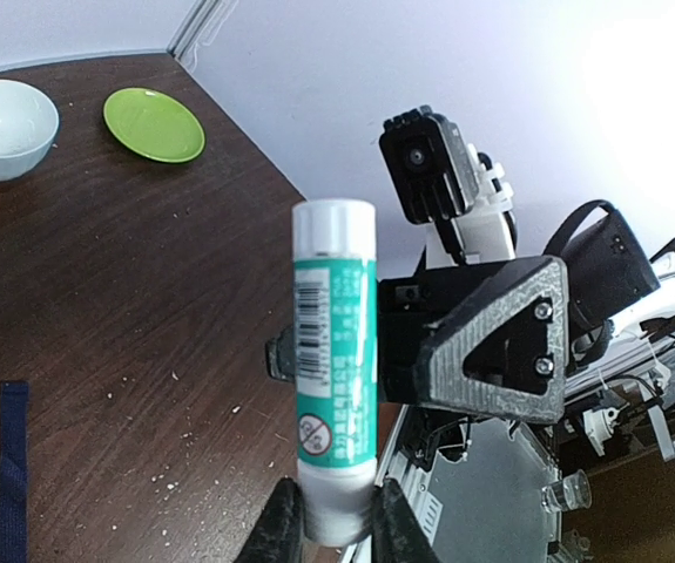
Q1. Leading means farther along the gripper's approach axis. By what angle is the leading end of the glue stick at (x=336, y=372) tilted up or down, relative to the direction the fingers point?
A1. 66 deg up

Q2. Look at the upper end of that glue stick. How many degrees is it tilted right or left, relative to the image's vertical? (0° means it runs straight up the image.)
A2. 2 deg left

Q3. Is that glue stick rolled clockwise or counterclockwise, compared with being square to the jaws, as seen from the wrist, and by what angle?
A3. 3 deg counterclockwise

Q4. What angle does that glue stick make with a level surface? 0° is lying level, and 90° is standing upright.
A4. 27 deg

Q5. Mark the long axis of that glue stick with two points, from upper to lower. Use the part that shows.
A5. (x=330, y=200) and (x=343, y=546)

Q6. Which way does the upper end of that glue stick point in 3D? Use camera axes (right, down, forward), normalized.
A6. x=-0.04, y=-1.00, z=0.02

